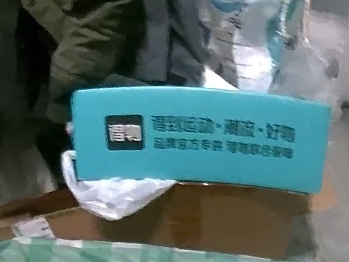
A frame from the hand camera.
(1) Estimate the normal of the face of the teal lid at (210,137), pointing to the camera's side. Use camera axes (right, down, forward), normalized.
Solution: x=-0.07, y=0.18, z=-0.98
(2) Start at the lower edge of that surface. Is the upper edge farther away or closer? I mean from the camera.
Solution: closer
